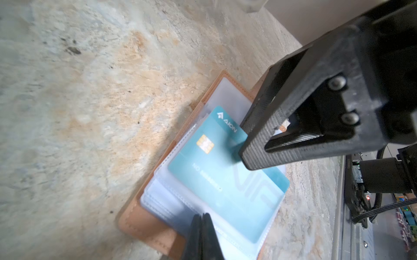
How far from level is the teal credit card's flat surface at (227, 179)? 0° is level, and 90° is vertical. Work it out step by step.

Normal (right, down, forward): (0.37, -0.14, -0.92)
Up: (0.58, -0.30, -0.76)
Result: 18°.

